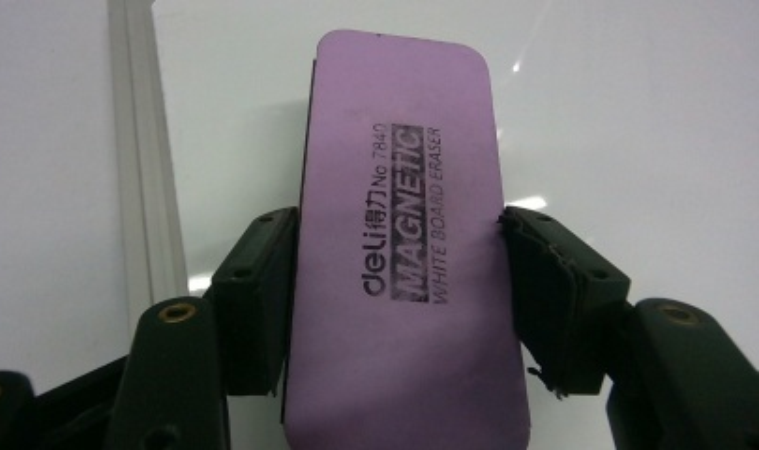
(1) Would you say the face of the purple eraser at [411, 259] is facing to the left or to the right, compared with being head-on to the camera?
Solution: To the right
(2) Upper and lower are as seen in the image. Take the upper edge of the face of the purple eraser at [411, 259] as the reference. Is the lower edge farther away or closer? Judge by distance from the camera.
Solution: Closer
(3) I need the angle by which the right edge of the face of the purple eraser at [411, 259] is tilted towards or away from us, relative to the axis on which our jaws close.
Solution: Away from us by 6 degrees
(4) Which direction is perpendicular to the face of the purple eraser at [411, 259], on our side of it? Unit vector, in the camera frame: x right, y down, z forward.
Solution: x=0.15, y=-0.37, z=-0.92
